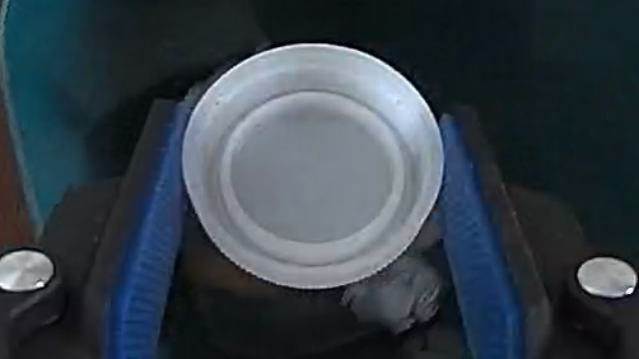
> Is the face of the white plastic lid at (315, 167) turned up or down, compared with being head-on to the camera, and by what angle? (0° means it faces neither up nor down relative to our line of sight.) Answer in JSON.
{"direction": "up", "degrees": 22}
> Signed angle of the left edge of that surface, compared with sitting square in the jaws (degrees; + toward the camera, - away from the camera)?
-1
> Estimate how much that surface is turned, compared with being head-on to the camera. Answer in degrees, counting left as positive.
0
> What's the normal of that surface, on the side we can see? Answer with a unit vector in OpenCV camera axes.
(0.00, -0.36, -0.93)
